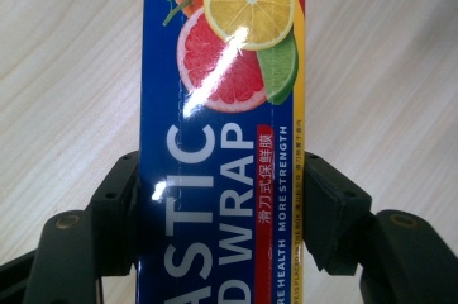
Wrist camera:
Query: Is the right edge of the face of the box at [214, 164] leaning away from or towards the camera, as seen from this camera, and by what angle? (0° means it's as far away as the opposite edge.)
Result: away by 6 deg
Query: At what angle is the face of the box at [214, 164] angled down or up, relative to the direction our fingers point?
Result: up by 19 deg
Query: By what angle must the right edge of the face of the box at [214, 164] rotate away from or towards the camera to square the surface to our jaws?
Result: turn it towards the camera by 1 deg
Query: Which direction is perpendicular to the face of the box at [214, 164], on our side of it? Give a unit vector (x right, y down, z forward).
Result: (0.16, -0.03, -0.99)
